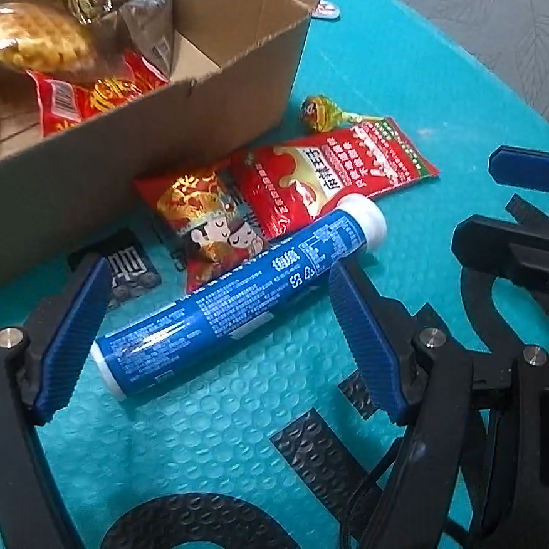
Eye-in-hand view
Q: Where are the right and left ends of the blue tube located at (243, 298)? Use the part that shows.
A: (375, 203) and (103, 379)
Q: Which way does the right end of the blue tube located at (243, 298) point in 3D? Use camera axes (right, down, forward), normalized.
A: [0.77, -0.52, 0.37]
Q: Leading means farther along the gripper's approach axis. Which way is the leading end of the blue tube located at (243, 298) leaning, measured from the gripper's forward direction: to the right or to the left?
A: to the right
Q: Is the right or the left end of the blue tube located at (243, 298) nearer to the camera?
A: the left end
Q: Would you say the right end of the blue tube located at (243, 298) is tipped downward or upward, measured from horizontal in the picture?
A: upward
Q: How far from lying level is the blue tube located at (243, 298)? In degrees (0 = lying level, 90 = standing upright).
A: 2°
